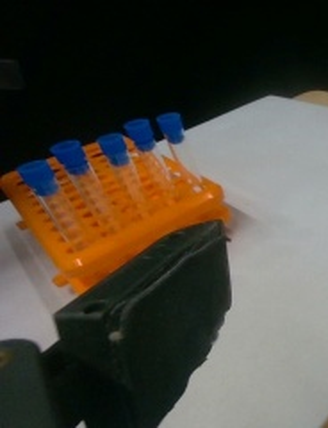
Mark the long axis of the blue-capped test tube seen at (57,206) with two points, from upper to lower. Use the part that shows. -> (29,162) and (82,247)
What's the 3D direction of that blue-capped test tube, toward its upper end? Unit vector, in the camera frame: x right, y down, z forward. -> [-0.24, -0.73, -0.64]
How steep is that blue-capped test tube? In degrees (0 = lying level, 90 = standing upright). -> 75°
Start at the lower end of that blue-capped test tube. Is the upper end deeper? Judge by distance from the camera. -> No
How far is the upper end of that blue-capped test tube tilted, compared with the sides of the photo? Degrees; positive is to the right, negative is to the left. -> -32
